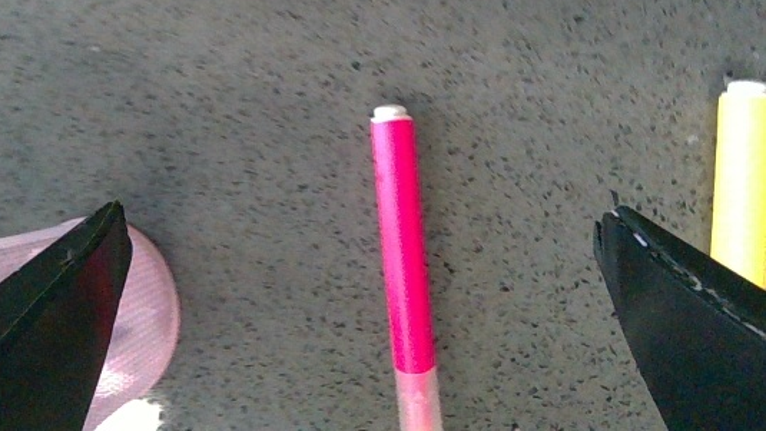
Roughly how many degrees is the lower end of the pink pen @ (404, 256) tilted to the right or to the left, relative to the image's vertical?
6 deg right.
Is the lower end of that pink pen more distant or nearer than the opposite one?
More distant.
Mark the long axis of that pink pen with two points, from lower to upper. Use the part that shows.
(421, 430) and (389, 105)
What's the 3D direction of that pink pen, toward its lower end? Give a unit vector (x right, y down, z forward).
[0.08, 0.99, 0.10]
